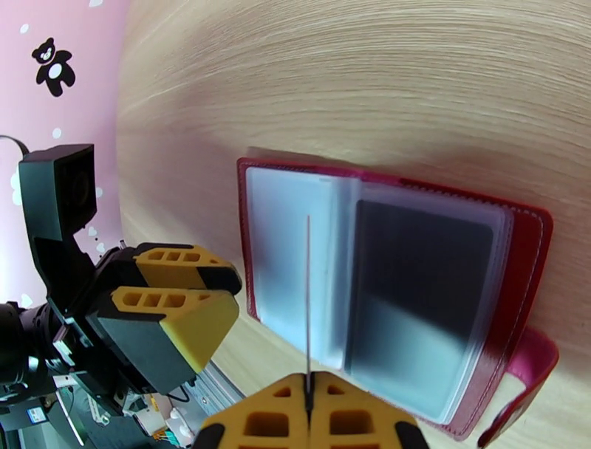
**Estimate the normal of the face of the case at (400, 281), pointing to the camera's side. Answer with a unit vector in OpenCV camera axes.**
(-0.73, 0.18, -0.66)

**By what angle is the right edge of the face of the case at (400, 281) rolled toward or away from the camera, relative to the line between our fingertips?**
Toward by 44°.

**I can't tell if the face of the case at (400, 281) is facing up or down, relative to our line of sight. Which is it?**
Down.

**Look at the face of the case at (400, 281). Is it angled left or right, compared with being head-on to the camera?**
Left.

